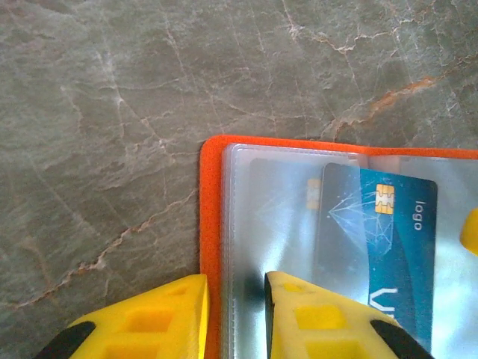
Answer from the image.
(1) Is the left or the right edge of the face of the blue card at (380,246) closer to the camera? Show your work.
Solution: Normal (right, down, forward): [0.12, -0.08, -0.99]
Result: Left
